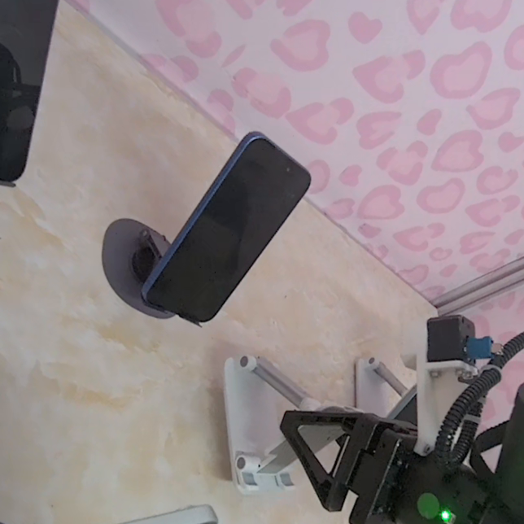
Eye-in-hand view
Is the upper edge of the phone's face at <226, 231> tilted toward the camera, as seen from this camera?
yes

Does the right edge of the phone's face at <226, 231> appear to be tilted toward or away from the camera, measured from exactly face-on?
away from the camera

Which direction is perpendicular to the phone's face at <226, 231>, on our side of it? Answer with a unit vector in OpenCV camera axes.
(0.44, 0.56, -0.70)

